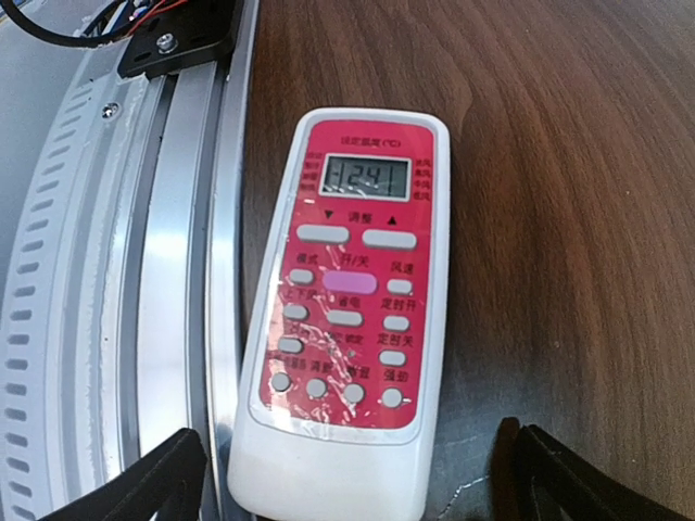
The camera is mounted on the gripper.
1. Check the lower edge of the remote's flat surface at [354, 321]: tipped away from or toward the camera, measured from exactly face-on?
toward
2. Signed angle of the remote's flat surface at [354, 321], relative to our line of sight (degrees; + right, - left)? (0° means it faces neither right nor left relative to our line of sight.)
-4
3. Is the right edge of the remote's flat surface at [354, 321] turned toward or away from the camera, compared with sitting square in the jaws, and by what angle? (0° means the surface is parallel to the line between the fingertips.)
toward by 3 deg
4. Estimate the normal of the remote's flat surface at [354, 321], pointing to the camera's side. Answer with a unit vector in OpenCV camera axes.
[-0.08, -0.33, -0.94]
